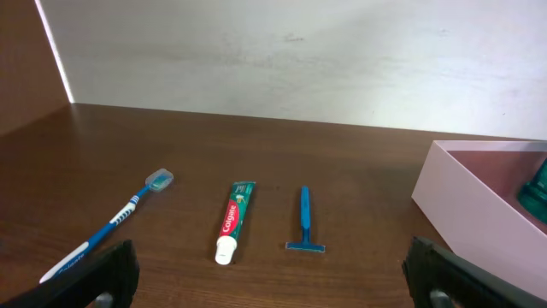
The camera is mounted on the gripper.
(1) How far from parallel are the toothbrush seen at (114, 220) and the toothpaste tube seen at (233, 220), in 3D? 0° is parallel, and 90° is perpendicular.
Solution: 11 degrees
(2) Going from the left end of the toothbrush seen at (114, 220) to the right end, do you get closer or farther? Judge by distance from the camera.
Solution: farther
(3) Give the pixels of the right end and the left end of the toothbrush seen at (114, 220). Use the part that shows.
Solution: (168, 170) and (44, 286)
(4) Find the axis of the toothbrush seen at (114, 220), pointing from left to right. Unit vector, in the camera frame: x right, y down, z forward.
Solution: x=0.25, y=-0.48, z=0.84
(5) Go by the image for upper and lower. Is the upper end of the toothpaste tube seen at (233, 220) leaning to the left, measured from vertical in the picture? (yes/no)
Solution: no
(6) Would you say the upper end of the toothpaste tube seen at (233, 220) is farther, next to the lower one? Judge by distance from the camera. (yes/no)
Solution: yes
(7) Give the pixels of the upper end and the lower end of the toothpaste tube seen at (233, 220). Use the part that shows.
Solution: (244, 179) and (220, 264)
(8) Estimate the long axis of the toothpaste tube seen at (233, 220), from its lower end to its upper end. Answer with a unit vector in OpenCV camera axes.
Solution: x=0.06, y=-0.46, z=0.88
